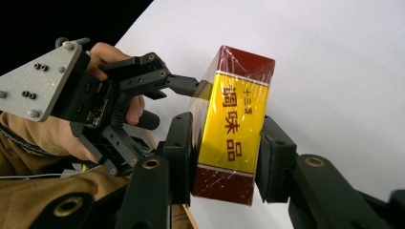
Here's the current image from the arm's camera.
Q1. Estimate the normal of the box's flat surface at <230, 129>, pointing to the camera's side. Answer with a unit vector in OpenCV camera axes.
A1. (0.06, -0.02, -1.00)

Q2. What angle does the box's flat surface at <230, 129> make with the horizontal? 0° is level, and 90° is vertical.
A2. 38 degrees

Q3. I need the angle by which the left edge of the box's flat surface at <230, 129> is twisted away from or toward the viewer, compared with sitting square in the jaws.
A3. Toward the viewer by 3 degrees

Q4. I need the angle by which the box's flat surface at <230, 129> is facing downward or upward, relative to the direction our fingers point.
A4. Upward by 19 degrees

